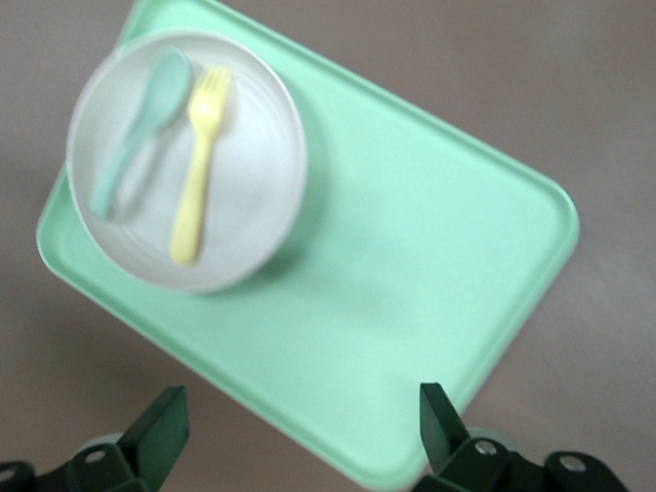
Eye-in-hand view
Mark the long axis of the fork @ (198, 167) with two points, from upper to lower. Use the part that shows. (215, 64) and (183, 264)
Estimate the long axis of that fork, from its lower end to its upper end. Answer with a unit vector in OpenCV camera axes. (0.20, -0.97, -0.14)
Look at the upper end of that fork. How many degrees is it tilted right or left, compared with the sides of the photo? 9 deg right
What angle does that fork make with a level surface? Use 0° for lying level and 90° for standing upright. 3 deg
